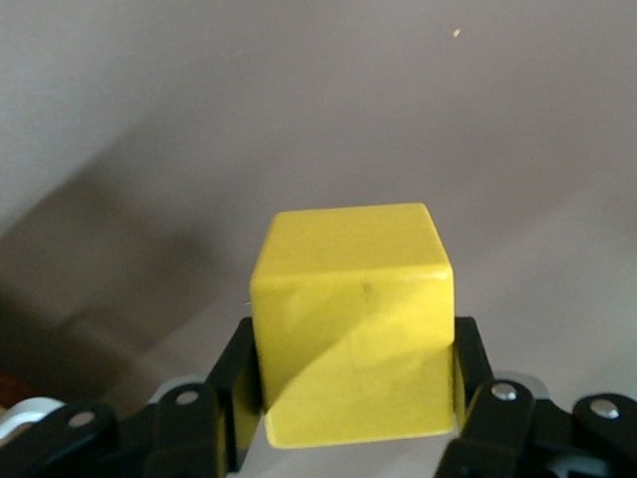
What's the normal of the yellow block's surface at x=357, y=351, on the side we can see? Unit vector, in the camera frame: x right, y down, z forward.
[-0.07, 0.37, -0.92]
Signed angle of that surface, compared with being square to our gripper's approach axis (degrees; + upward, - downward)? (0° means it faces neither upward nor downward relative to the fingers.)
-5
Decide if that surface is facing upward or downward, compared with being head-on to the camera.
Down
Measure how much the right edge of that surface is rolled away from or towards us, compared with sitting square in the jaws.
3° away
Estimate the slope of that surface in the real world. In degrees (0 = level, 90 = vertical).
15°
